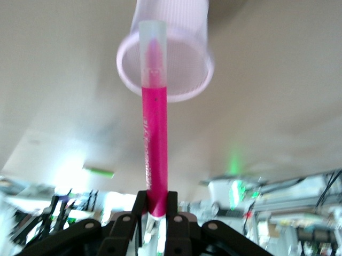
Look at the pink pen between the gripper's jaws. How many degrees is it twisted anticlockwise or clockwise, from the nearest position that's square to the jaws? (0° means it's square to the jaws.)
0°
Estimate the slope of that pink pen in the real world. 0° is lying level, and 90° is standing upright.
42°
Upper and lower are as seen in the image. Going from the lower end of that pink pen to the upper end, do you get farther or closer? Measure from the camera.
closer
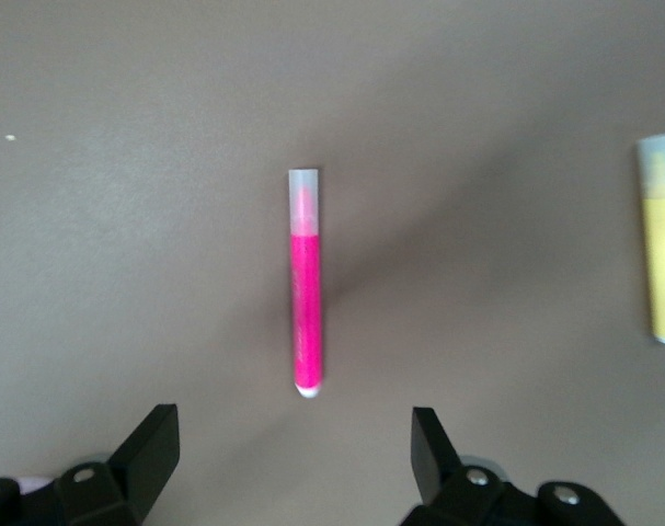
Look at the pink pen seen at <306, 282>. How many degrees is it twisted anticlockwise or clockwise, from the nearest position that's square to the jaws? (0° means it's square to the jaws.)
0°
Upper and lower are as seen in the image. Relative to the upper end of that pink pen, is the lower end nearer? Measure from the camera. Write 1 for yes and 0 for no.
0
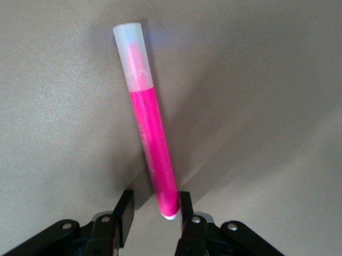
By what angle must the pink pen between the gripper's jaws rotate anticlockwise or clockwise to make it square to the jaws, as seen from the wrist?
turn it clockwise by 10°
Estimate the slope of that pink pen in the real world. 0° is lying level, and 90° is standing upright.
1°
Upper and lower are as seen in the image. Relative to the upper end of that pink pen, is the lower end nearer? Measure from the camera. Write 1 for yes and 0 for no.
0
